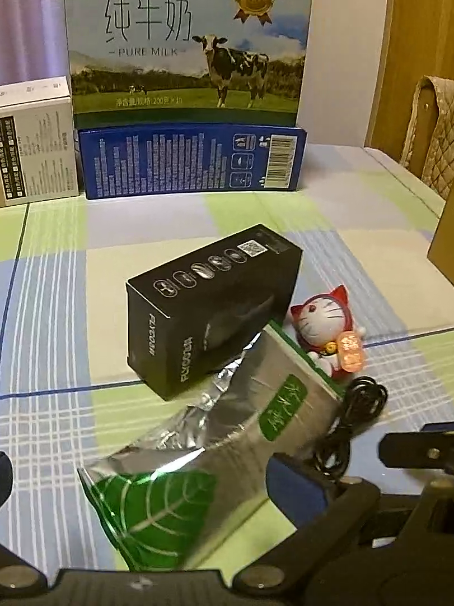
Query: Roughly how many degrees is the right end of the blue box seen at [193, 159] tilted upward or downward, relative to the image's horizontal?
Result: upward by 1°
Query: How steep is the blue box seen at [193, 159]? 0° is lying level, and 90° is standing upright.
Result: 1°
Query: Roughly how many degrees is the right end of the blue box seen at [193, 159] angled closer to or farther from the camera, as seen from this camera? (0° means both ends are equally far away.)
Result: farther from the camera by 15°
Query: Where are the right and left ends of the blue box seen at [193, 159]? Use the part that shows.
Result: [306, 162] and [80, 165]
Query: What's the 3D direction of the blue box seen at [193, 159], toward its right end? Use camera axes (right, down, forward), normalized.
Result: [0.95, -0.08, 0.29]
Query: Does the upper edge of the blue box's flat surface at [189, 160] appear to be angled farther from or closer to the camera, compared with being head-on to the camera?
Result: closer to the camera
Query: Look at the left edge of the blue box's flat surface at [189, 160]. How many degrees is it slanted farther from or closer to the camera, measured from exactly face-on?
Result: closer to the camera by 14°
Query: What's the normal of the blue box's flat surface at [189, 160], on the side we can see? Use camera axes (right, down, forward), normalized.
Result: [0.27, 0.65, -0.71]
